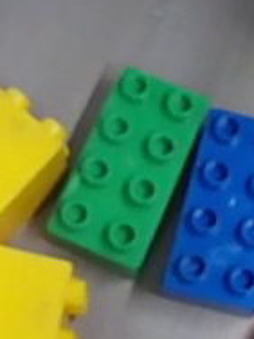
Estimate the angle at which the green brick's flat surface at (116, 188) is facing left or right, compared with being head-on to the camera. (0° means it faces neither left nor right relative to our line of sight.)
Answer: 0 deg
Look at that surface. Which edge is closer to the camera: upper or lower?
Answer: the lower edge
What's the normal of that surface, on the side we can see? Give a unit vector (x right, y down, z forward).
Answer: x=0.01, y=-0.32, z=-0.95
